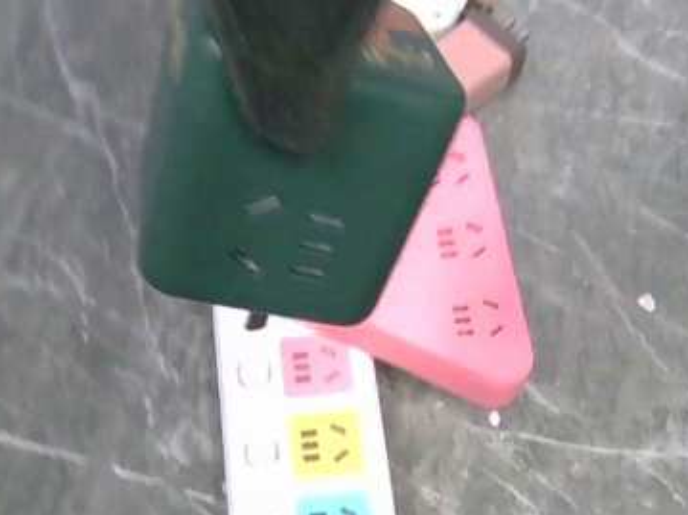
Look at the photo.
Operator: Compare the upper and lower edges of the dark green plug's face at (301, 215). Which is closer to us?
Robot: Upper.
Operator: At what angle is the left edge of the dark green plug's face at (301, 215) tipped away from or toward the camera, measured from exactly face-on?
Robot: 8° toward.
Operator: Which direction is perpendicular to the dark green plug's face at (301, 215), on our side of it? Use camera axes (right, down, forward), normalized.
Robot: x=0.16, y=0.57, z=-0.80
